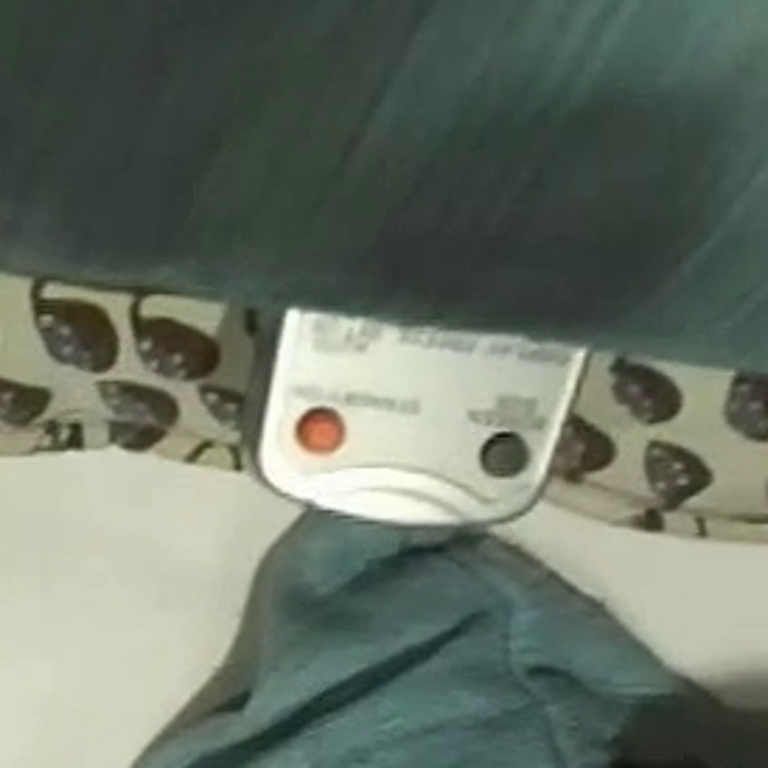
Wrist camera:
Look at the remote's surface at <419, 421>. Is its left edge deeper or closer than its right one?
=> closer
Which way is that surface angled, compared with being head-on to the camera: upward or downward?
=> down
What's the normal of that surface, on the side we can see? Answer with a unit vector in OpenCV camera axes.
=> x=0.29, y=0.33, z=-0.90
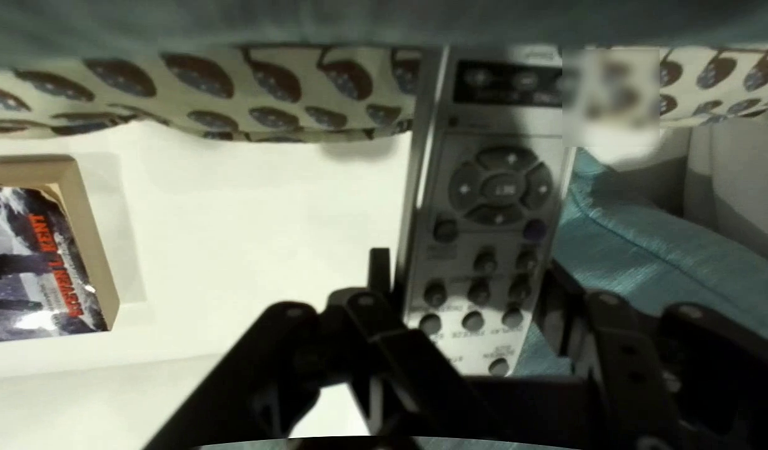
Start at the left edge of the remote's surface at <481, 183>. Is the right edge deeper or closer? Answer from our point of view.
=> deeper
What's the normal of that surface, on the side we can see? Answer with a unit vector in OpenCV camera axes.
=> x=0.21, y=0.39, z=-0.90
